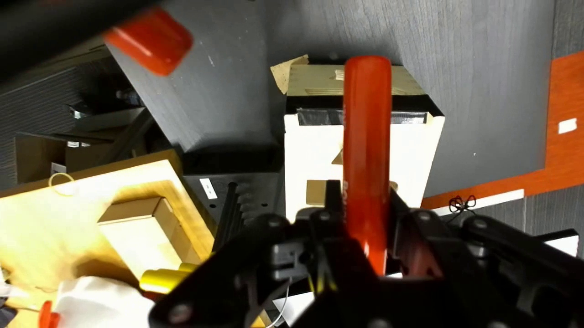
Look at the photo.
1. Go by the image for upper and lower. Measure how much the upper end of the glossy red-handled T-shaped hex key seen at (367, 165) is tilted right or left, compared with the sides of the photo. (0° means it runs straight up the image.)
0 degrees
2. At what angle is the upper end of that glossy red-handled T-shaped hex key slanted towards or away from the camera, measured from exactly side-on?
towards the camera by 4 degrees
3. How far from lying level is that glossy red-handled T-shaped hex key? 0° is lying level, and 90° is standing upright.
30 degrees
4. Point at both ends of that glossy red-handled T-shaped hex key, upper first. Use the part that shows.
(367, 55) and (368, 275)
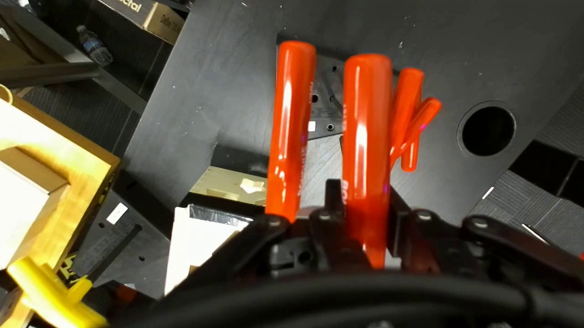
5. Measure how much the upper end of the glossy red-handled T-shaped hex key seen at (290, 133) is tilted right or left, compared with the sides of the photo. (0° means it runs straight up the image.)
right by 7 degrees
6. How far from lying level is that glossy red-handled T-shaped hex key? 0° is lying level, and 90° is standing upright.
8 degrees
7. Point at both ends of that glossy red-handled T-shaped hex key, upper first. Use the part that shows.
(300, 41) and (280, 221)
